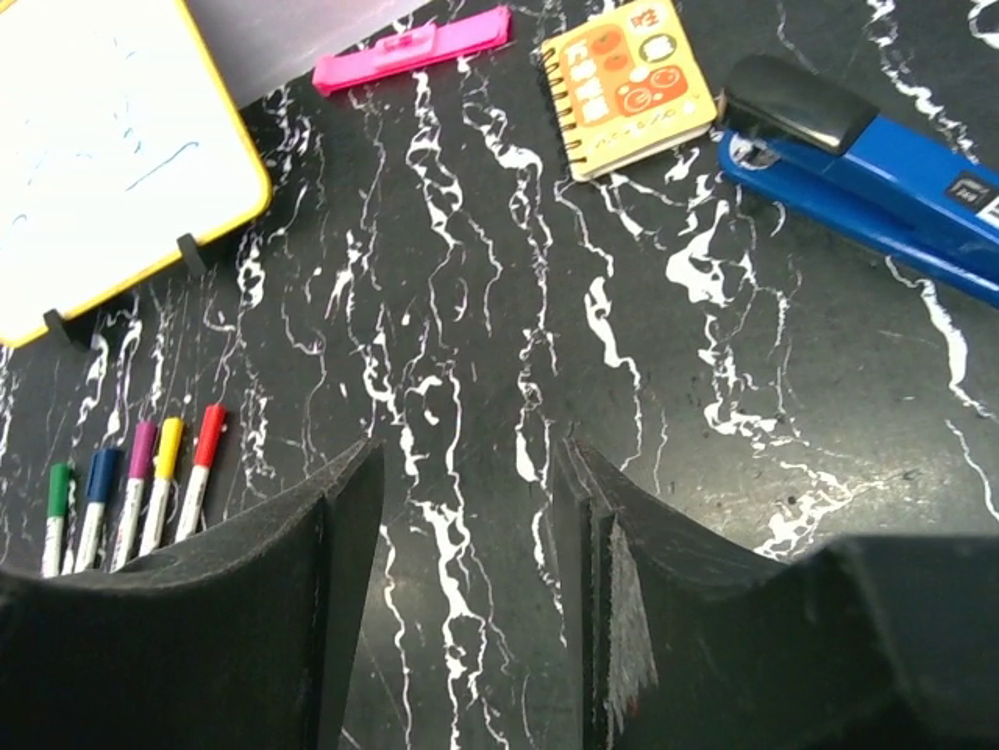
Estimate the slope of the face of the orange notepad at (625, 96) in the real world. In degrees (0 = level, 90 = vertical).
2°
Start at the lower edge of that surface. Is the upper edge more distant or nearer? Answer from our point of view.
More distant
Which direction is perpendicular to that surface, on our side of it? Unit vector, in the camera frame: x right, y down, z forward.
x=-0.39, y=-0.29, z=-0.88
